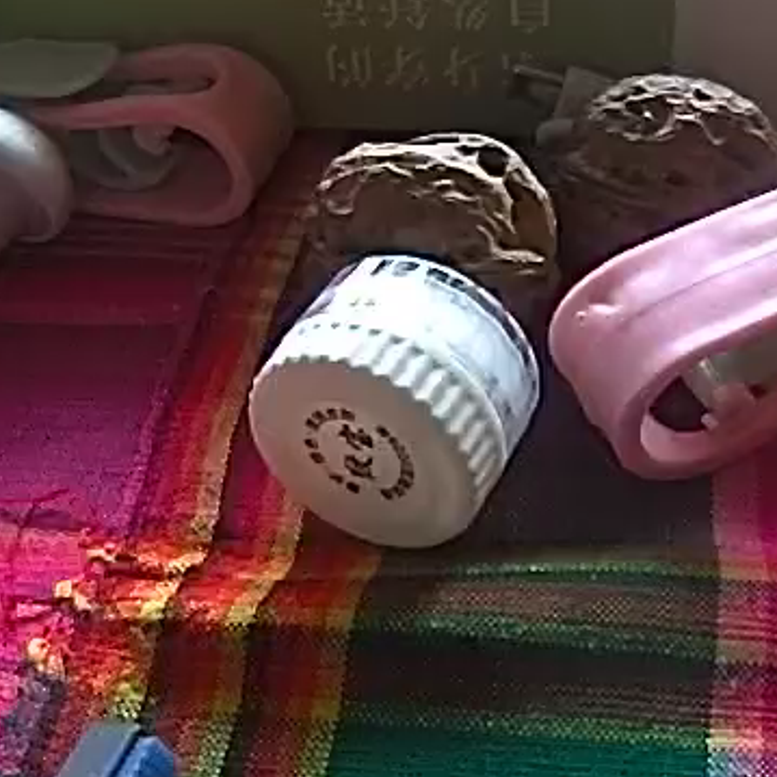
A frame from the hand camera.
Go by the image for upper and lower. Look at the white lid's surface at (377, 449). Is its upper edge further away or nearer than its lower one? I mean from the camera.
Nearer.
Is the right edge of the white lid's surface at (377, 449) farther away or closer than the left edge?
Closer.
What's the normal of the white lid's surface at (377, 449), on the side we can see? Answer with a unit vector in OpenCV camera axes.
x=-0.42, y=0.59, z=-0.69
